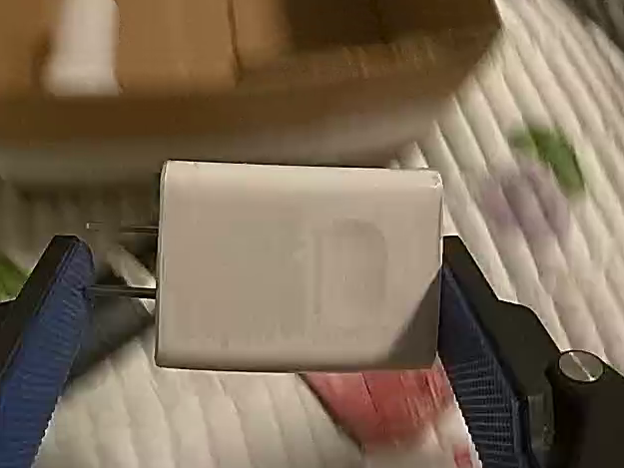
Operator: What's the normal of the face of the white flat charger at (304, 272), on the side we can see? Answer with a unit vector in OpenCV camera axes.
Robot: x=0.13, y=-0.01, z=-0.99
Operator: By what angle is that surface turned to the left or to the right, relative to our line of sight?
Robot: to the right by 7°
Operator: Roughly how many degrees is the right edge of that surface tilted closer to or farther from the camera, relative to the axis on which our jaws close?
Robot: farther from the camera by 2°
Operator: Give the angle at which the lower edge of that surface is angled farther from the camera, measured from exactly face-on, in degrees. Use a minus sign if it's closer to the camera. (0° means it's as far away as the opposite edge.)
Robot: 3
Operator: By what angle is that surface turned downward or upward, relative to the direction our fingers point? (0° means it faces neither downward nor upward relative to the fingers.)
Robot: upward by 29°
